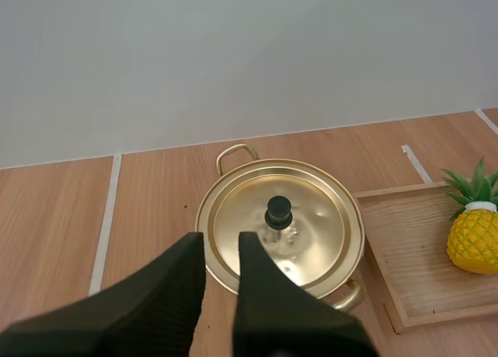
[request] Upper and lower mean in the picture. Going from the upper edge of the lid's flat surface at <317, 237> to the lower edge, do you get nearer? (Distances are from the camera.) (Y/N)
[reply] Y
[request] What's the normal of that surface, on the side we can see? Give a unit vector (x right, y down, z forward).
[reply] x=-0.03, y=-0.64, z=-0.77
